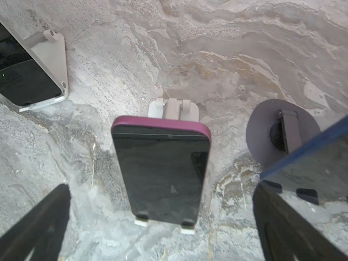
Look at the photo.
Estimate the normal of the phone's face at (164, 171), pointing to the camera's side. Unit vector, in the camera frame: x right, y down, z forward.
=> (-0.10, 0.75, -0.65)
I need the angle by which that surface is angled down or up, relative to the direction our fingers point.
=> 10° down.
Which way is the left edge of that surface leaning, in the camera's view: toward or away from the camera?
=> Away.
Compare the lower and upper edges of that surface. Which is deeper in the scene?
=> Lower.
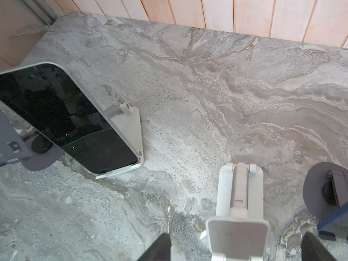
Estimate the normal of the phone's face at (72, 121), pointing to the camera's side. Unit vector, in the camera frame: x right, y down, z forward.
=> (0.00, 0.65, -0.76)
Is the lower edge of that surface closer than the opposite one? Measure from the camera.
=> No.
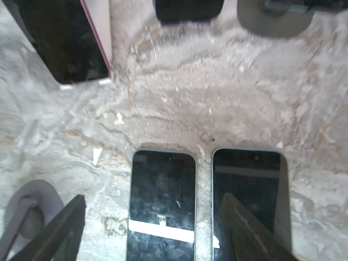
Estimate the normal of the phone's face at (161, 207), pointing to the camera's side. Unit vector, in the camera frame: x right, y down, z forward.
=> (-0.04, 0.03, -1.00)
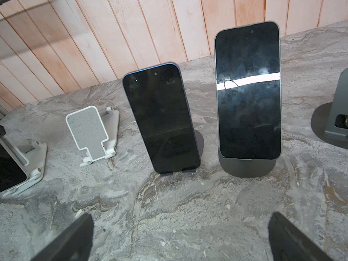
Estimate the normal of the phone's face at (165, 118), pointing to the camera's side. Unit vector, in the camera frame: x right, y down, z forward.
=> (-0.08, 0.52, -0.85)
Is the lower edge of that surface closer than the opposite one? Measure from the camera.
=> No.
